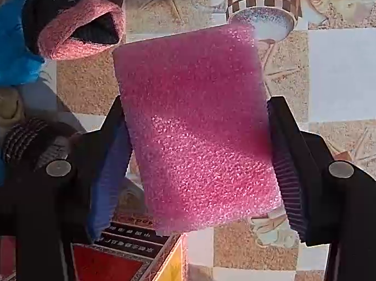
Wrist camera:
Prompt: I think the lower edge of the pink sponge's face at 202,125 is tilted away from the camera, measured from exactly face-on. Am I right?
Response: Yes.

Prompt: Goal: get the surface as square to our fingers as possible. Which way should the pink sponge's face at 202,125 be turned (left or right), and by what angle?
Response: Turn it 2 degrees left.

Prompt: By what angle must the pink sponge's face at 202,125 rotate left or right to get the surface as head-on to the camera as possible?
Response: Turn it 3 degrees left.

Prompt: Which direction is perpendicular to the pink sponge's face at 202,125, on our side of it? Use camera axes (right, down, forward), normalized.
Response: [0.00, 0.19, -0.98]

